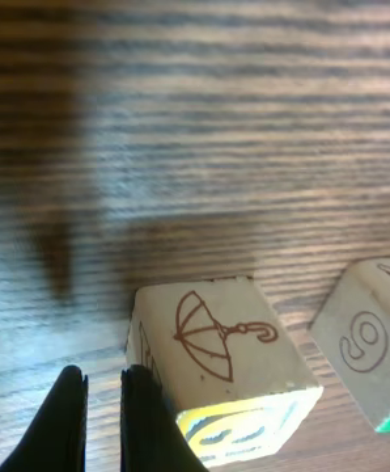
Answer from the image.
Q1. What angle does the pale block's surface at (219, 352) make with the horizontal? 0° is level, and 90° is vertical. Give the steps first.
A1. Normal (right, down, forward): [0.16, -0.78, -0.61]
Up: [0.34, 0.64, -0.69]
Result: 89 degrees

